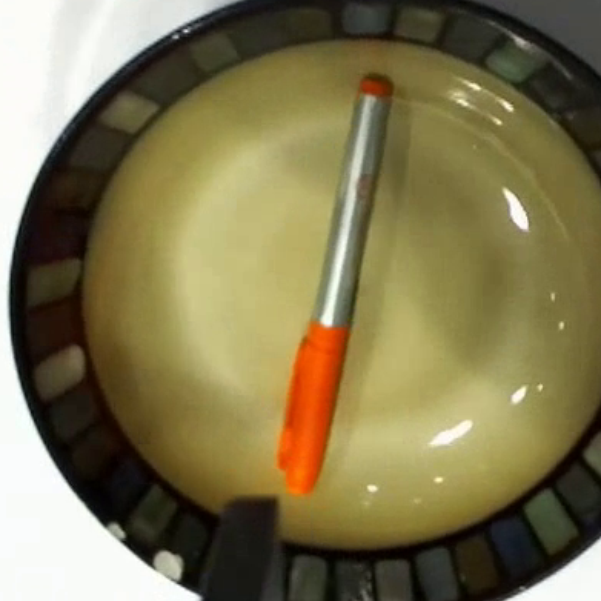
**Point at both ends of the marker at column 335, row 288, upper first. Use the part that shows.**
column 380, row 76 and column 292, row 493

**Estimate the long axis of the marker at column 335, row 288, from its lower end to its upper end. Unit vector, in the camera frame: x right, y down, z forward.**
(0.20, -0.96, -0.21)

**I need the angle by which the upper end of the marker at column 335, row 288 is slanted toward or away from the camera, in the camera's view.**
12 degrees toward.

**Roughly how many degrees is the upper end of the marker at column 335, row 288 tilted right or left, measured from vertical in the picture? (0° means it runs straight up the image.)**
12 degrees right.

